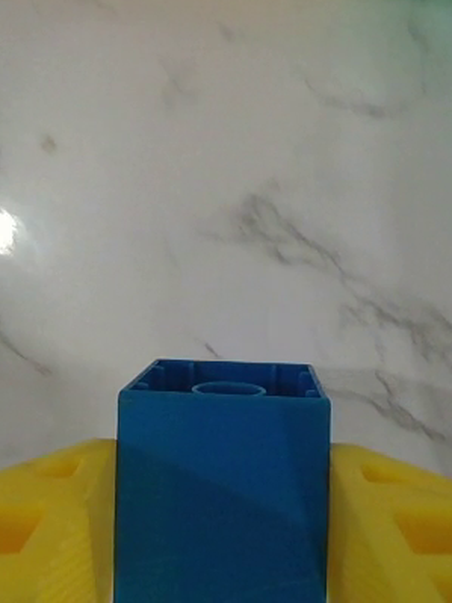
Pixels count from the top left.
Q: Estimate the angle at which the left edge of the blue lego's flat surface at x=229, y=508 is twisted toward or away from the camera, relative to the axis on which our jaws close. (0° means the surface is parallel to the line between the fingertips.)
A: away by 3 degrees
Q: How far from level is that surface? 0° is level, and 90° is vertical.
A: 4 degrees
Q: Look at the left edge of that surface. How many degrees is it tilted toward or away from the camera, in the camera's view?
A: away by 3 degrees
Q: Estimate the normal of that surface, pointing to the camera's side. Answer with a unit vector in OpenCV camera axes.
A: [-0.05, -0.04, -1.00]
